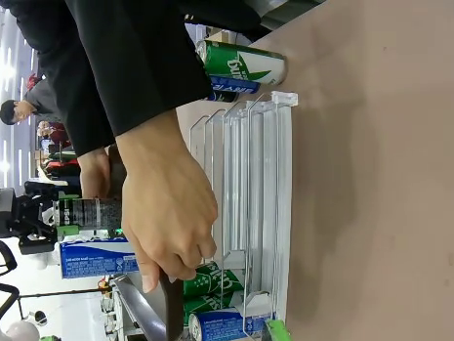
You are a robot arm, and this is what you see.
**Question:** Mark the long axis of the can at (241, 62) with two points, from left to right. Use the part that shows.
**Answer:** (195, 56) and (286, 71)

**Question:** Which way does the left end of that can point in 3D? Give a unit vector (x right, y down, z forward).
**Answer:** x=-0.91, y=-0.03, z=-0.41

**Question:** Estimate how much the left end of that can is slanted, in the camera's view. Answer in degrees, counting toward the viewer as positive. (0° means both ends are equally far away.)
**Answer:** 25

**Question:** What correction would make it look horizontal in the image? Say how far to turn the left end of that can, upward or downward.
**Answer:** Turn it down by 10°.

